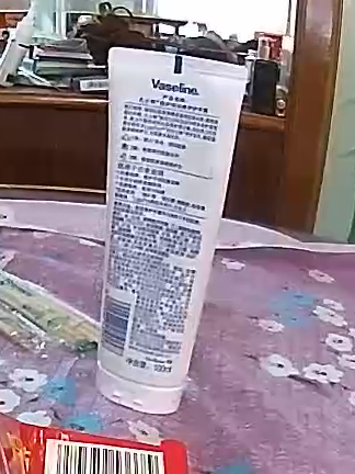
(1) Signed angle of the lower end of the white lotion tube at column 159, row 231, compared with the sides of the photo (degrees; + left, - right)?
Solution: 7
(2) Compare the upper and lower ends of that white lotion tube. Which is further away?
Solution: Lower
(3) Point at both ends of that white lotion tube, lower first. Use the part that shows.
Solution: column 133, row 409 and column 178, row 54
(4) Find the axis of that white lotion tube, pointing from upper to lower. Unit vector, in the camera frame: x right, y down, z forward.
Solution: [-0.15, 0.97, 0.19]
